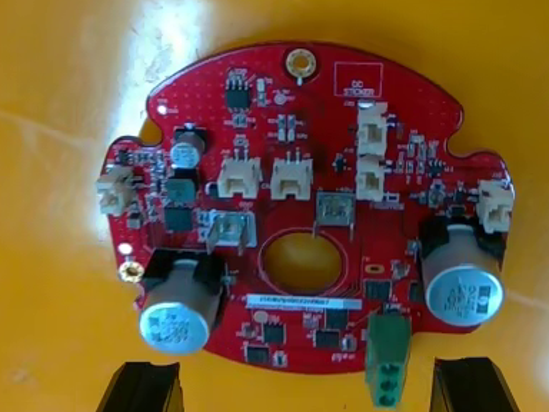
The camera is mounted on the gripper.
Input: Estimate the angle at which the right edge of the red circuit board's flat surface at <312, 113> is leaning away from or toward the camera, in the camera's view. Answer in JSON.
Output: {"direction": "toward", "degrees": 4}
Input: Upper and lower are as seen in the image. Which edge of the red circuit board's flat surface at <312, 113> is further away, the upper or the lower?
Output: lower
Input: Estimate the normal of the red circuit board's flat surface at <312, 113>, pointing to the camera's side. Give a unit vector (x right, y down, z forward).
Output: x=-0.13, y=0.56, z=-0.82
